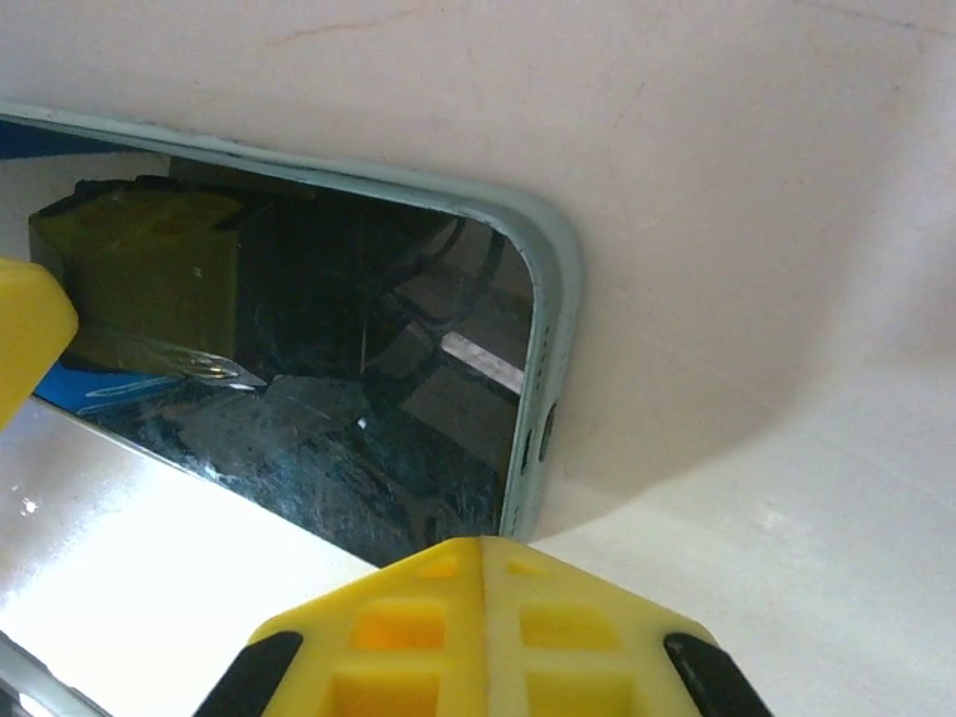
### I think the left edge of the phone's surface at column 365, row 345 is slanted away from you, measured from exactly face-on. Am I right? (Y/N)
Y

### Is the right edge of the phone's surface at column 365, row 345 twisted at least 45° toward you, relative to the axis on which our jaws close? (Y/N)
N

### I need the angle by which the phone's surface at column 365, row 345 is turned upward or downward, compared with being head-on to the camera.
Down by 21°.

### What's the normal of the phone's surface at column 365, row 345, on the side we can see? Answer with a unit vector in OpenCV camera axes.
[-0.39, 0.31, -0.86]

